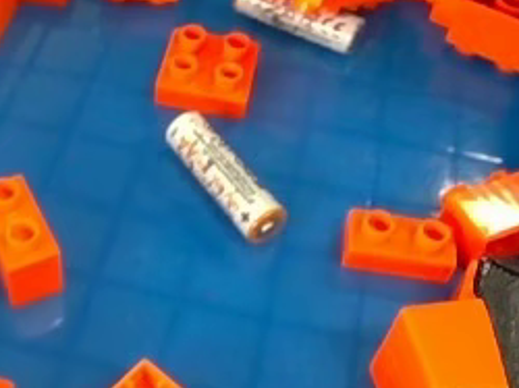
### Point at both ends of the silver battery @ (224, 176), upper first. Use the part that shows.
(175, 119) and (274, 234)

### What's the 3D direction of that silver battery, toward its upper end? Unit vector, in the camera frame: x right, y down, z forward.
x=-0.57, y=-0.66, z=0.48

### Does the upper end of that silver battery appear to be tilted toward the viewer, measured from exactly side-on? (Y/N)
N

